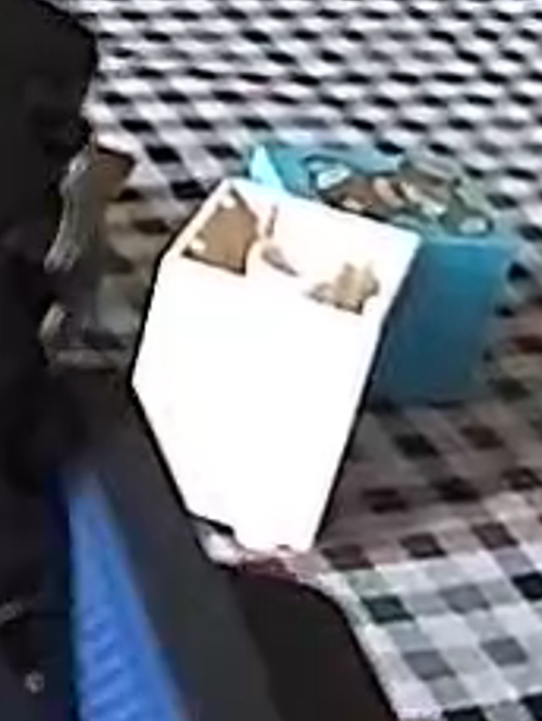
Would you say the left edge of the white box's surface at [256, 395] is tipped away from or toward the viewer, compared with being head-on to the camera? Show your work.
Normal (right, down, forward): [-0.23, 0.44, -0.87]
Result: Away from the viewer
